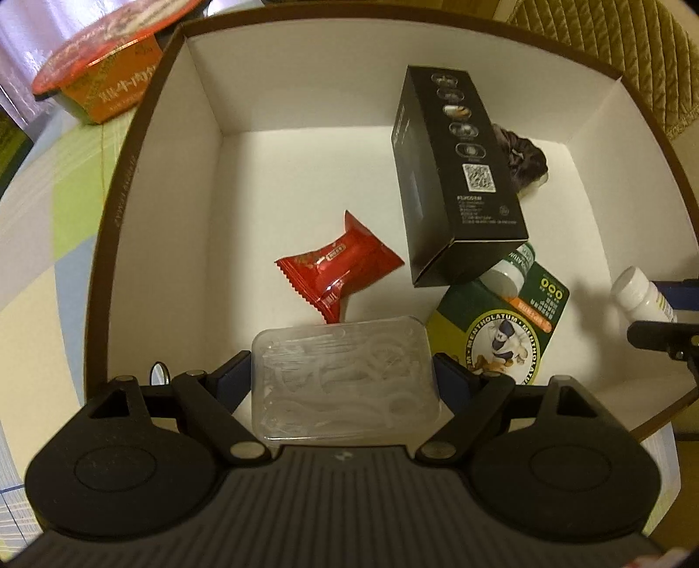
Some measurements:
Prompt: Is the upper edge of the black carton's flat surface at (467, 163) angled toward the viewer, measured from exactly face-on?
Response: No

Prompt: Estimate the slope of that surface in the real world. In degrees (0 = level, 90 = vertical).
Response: 0 degrees

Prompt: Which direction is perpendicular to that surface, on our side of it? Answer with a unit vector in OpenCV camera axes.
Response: x=0.04, y=-0.26, z=-0.96

